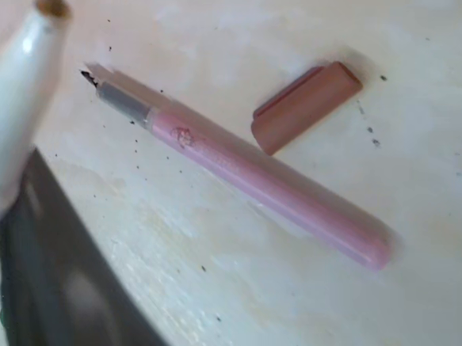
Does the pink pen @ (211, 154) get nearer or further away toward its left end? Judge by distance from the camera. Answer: further away
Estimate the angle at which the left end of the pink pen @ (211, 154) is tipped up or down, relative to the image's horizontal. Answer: up by 31°
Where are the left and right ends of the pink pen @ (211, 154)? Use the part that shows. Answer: (81, 75) and (388, 261)
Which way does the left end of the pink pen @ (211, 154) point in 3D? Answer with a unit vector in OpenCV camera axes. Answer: (-0.86, -0.43, 0.28)
